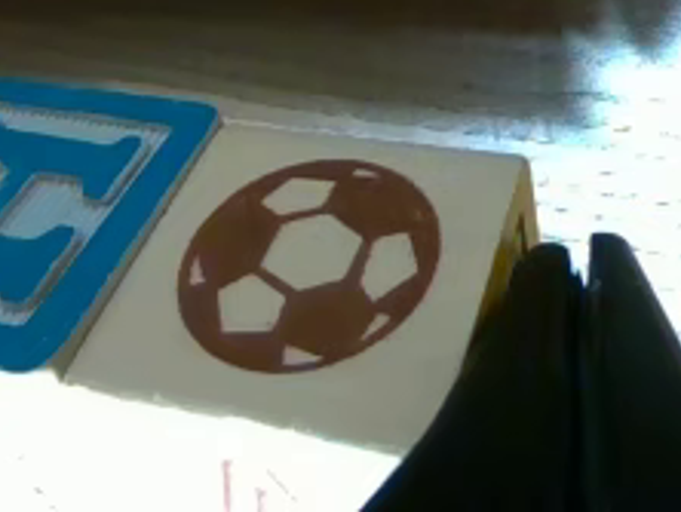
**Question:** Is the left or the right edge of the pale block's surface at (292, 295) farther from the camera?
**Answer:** the left edge

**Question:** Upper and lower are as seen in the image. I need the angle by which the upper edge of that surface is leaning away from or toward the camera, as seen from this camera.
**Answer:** 31° away from the camera

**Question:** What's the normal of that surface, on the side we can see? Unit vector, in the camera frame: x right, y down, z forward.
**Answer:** (-0.22, -0.53, -0.82)

